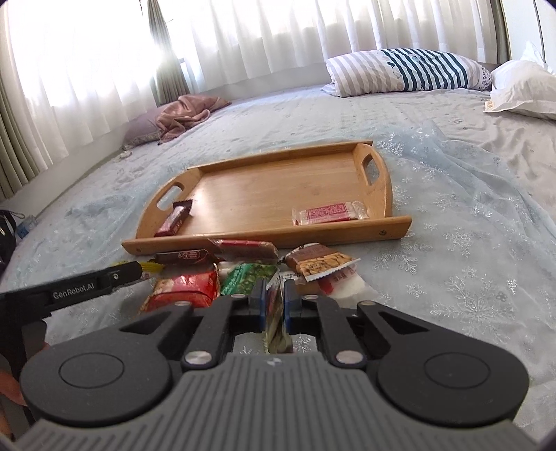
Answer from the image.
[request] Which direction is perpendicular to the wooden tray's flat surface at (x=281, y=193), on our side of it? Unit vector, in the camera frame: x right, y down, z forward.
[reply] [-0.23, -0.80, -0.56]
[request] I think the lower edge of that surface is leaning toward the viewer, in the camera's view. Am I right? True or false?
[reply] true
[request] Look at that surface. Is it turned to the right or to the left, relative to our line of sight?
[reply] left
